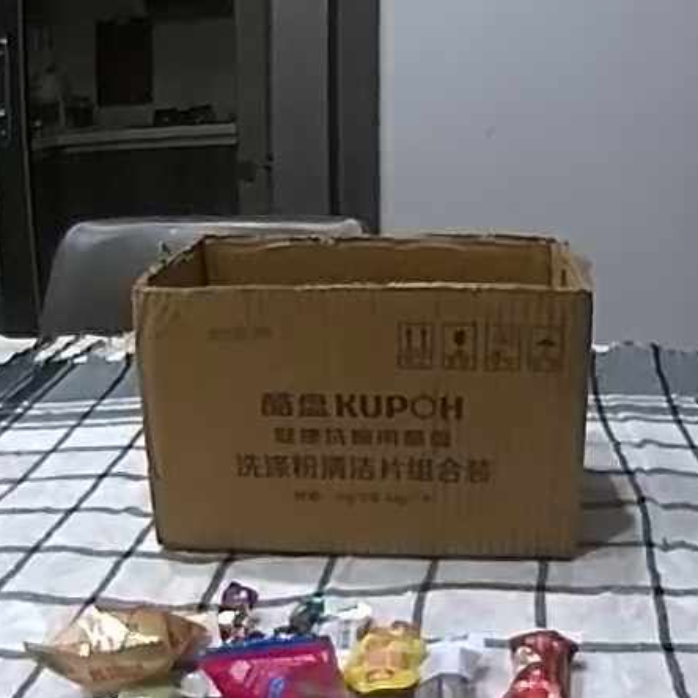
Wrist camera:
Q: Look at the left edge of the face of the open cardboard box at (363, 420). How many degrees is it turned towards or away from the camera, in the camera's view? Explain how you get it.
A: Normal (right, down, forward): [-0.11, 0.31, -0.94]
Result: away by 6 degrees
